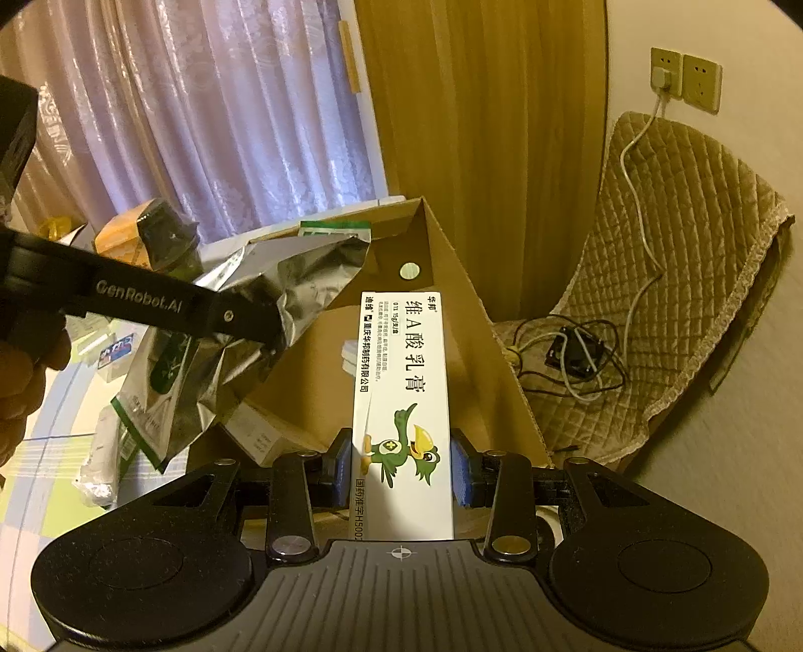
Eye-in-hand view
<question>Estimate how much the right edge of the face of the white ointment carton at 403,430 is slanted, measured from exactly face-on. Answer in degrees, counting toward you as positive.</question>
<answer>1</answer>
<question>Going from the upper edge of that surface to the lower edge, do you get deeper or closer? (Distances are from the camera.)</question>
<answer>closer</answer>
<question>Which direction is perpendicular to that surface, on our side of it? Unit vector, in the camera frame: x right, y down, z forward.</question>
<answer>(-0.03, -0.59, -0.81)</answer>
